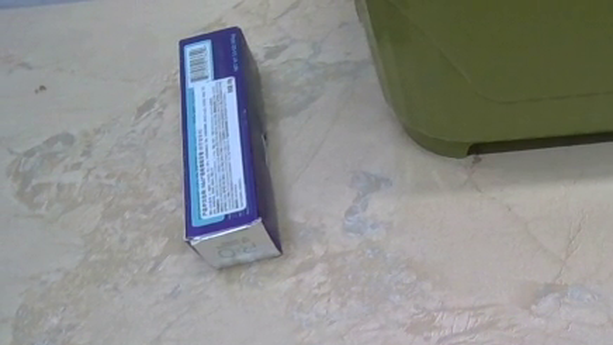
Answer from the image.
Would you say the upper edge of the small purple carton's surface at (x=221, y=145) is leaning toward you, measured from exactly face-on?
No

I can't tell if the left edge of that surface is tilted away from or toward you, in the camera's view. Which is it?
Away

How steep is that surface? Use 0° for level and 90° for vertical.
1 degree

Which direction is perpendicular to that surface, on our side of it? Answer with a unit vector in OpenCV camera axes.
[-0.28, -0.62, -0.73]

